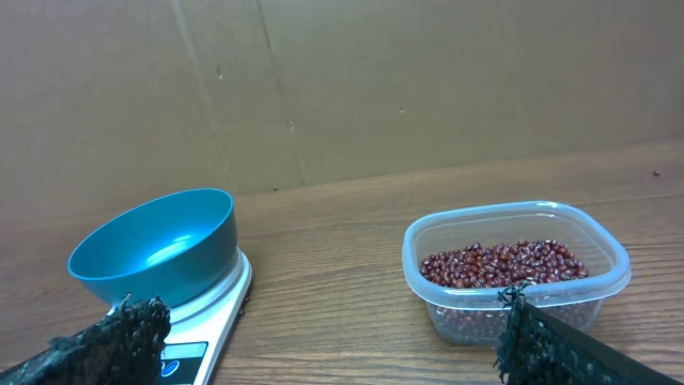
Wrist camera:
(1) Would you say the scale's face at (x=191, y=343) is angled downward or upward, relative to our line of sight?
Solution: Upward.
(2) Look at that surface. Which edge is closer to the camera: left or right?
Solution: The right edge.
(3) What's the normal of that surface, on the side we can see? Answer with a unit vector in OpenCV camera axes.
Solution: x=-0.17, y=-0.84, z=-0.51
